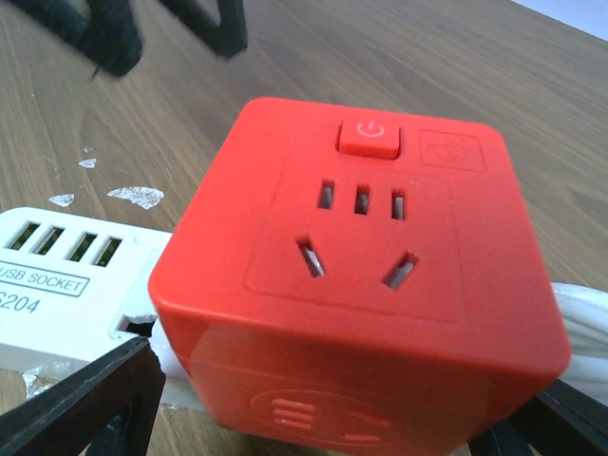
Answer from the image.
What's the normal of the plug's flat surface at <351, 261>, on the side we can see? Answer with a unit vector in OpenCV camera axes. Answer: x=0.03, y=-0.63, z=-0.77
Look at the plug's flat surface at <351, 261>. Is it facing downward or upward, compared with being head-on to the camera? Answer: Up.
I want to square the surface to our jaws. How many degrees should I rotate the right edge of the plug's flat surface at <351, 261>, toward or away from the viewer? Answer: Turn it toward the viewer by 3°.
